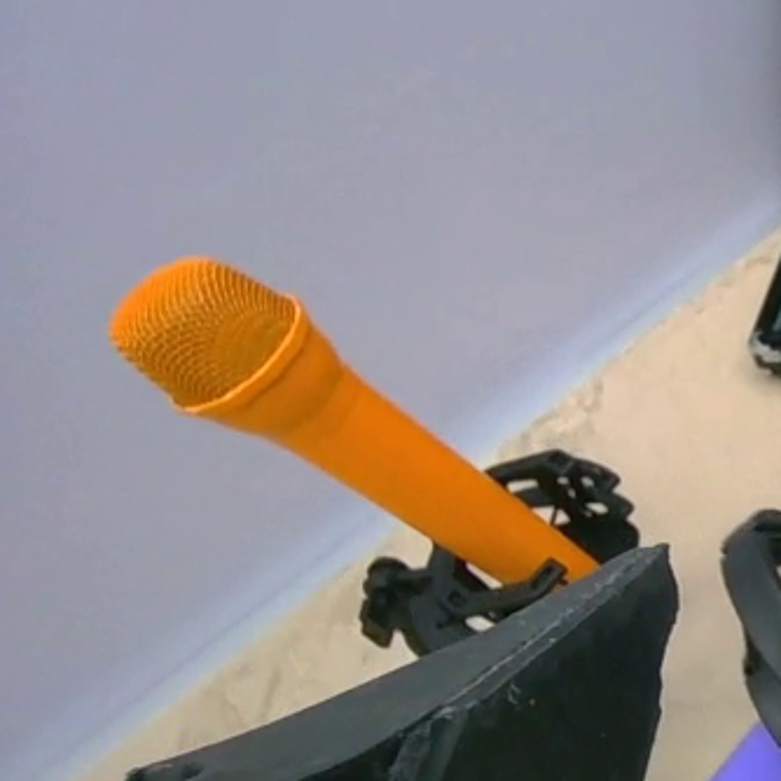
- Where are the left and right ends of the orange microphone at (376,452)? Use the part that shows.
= (133,290) and (578,588)
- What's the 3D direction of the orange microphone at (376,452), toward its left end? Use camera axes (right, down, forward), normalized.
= (-0.65, -0.56, -0.51)
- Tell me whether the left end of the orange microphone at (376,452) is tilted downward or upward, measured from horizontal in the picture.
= up
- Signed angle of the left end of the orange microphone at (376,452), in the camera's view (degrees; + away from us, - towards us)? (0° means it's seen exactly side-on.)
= -33
